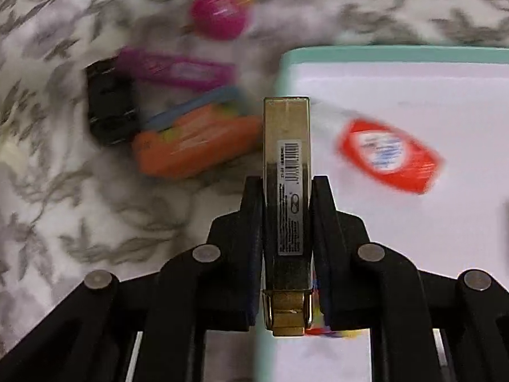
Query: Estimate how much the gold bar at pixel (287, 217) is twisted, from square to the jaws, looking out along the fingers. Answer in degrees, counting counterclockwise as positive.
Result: 1
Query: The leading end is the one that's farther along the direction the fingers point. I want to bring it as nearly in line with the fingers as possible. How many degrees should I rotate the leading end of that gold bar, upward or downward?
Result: turn it downward by 61 degrees
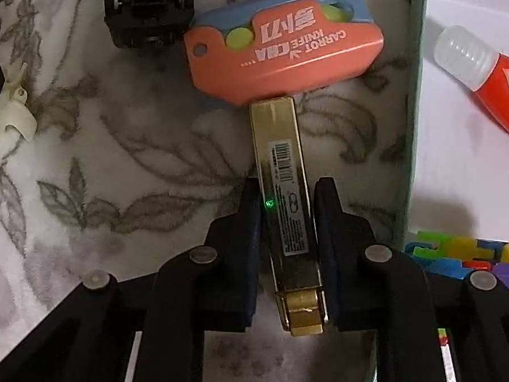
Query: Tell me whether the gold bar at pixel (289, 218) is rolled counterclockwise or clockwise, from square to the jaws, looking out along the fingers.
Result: counterclockwise
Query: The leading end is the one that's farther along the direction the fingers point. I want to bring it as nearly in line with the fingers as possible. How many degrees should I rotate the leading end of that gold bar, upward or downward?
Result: turn it downward by 59 degrees
